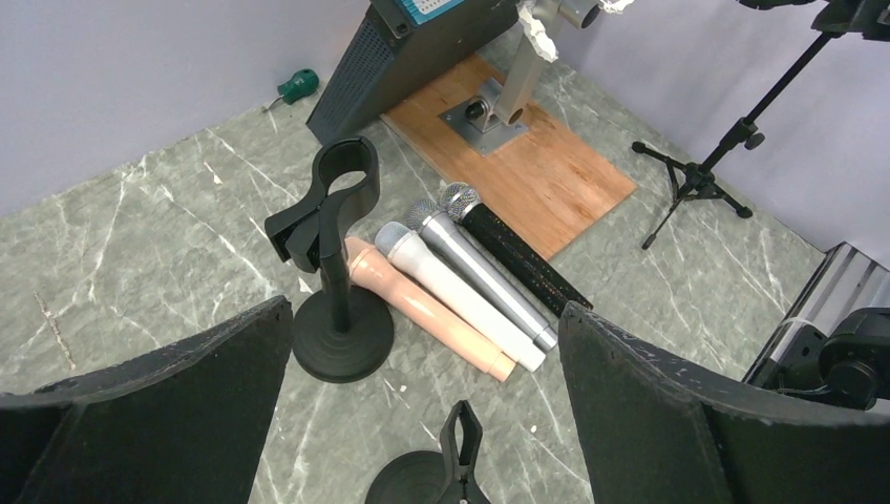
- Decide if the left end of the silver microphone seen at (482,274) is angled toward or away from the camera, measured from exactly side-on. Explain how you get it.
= Ends: left (411,207); right (555,345)
Axis, right to left (right, down, forward): x=-0.70, y=-0.67, z=0.24
Result: Away from the camera
